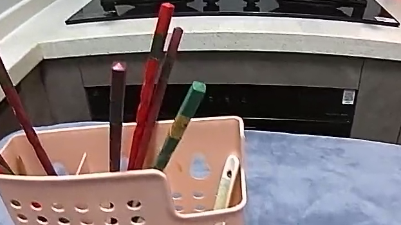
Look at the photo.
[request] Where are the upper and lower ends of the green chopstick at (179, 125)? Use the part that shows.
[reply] (202, 82) and (157, 169)
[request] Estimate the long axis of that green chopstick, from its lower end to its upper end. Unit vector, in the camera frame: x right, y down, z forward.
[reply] x=0.39, y=-0.70, z=-0.60
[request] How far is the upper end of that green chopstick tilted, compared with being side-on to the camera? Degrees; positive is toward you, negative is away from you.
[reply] 41
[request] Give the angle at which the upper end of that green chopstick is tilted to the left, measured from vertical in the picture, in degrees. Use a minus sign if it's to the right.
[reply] -28
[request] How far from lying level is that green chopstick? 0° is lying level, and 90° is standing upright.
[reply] 61°
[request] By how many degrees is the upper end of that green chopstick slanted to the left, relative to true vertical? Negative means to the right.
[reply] -26
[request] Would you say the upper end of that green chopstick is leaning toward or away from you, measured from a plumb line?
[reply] toward me
